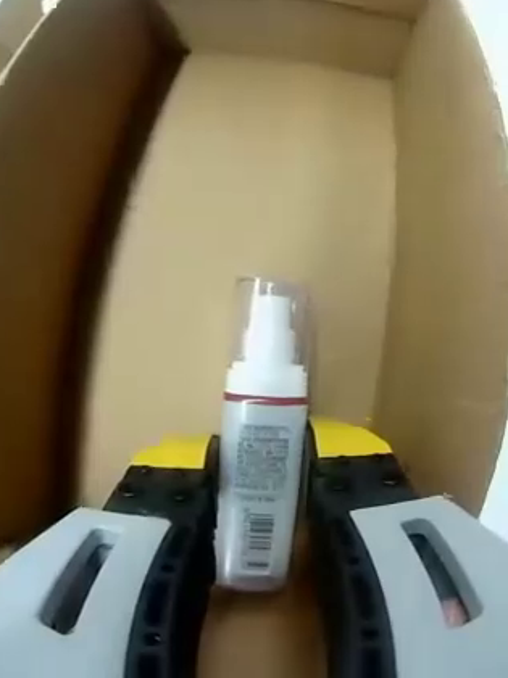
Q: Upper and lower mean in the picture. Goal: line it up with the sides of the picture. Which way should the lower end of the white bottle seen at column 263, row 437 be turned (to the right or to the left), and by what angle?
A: Turn it right by 6°
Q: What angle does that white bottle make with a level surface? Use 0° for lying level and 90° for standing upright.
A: 9°
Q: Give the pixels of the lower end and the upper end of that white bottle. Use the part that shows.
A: column 246, row 590 and column 276, row 280
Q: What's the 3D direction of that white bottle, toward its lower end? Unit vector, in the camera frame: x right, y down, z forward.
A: (-0.09, 0.98, -0.16)
